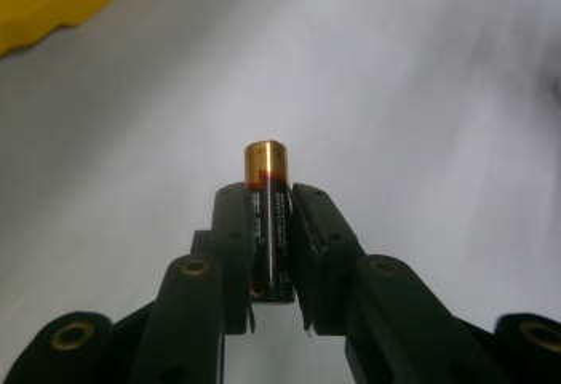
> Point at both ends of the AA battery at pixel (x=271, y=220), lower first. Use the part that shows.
(x=273, y=301) and (x=268, y=141)
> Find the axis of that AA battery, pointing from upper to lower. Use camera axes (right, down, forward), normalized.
x=0.03, y=0.99, z=-0.14
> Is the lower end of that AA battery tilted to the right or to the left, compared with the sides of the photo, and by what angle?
Right by 2 degrees
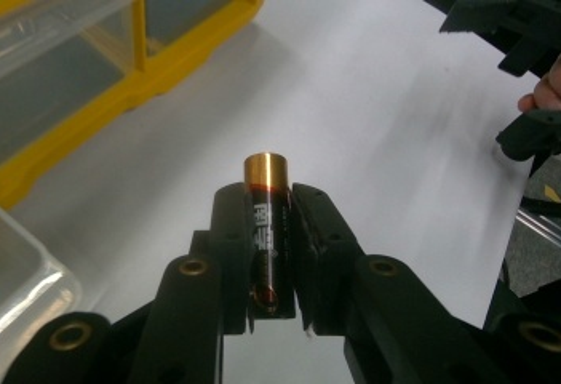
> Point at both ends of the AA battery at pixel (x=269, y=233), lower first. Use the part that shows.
(x=273, y=317) and (x=266, y=152)
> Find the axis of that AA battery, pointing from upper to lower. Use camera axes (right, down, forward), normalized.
x=0.05, y=0.96, z=-0.27
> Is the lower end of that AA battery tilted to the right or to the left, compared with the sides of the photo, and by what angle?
Right by 2 degrees
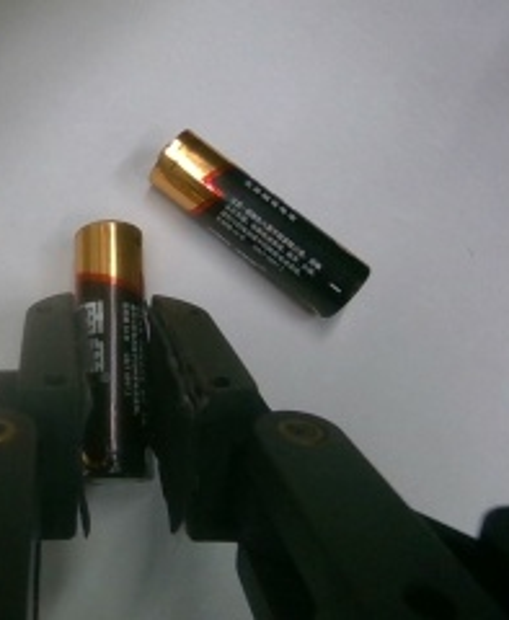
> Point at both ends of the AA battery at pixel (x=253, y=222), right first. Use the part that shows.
(x=349, y=298) and (x=163, y=150)
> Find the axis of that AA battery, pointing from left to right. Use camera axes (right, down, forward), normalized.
x=0.75, y=0.65, z=0.09
